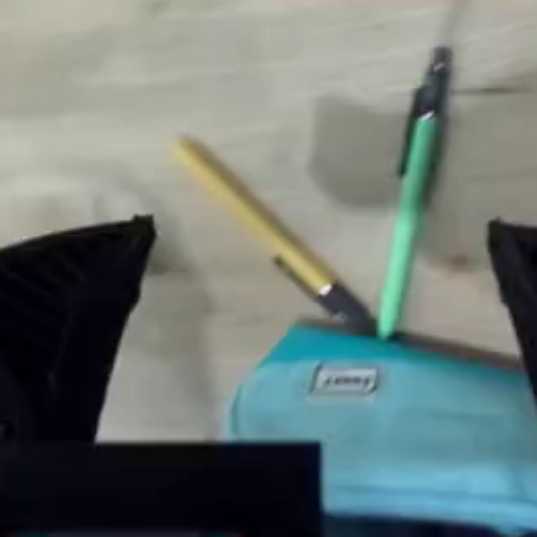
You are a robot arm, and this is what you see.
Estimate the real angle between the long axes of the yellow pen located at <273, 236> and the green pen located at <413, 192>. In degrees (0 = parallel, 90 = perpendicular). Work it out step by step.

Ends: upper <178, 140>; lower <370, 333>
Axis, lower to upper (right, down, forward): x=-0.70, y=-0.71, z=0.09
Other ends: upper <439, 47>; lower <386, 337>
Other axis, lower to upper: x=0.14, y=-0.94, z=-0.31
Result: 57°

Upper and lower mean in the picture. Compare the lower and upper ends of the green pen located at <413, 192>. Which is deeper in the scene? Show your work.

Ends: upper <439, 47>; lower <386, 337>
Axis, lower to upper (right, down, forward): x=0.14, y=-0.94, z=-0.31
Result: the lower end

